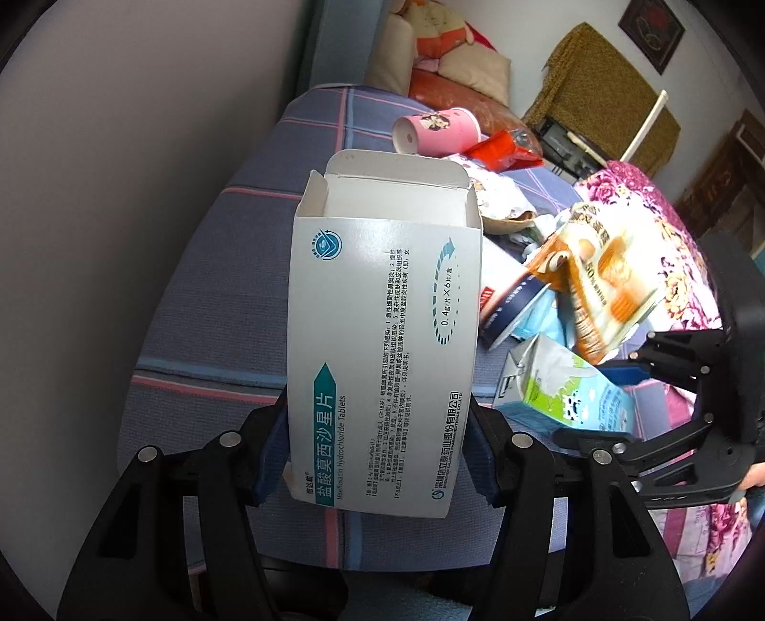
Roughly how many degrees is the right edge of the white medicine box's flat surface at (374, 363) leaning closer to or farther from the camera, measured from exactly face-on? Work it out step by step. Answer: Normal (right, down, forward): (-0.09, 0.06, -0.99)
Result: closer to the camera by 7°
